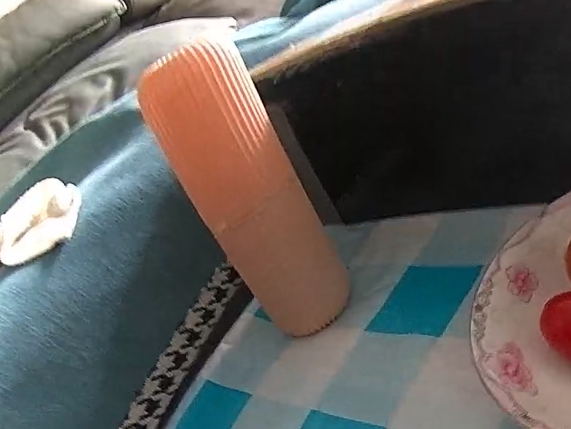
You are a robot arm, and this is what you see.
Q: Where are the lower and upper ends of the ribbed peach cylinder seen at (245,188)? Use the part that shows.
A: (328,323) and (174,50)
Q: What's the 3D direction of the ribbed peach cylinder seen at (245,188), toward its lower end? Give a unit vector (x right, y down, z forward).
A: (0.49, 0.79, 0.36)
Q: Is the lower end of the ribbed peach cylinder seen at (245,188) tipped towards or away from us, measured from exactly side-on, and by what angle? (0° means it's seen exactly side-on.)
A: away from us by 18°
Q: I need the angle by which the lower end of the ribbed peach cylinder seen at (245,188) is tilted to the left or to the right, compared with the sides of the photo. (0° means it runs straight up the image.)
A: to the right by 29°
